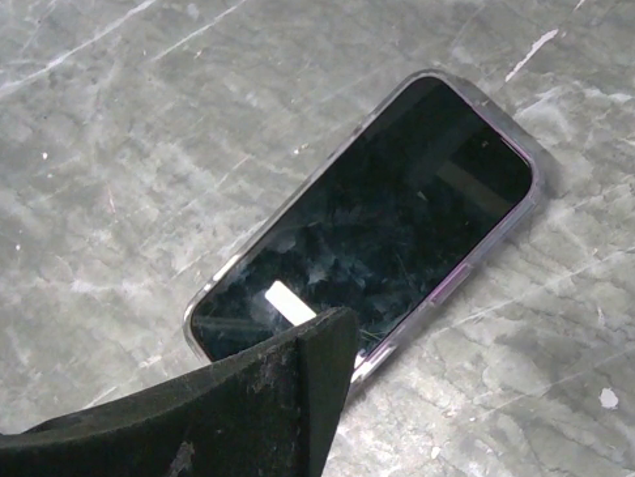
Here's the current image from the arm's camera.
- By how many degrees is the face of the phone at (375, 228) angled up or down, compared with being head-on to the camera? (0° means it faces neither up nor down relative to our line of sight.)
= Up by 13 degrees.
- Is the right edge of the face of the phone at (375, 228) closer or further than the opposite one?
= Closer.
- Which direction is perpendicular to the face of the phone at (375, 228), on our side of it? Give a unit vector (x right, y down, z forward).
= x=-0.52, y=-0.18, z=-0.84
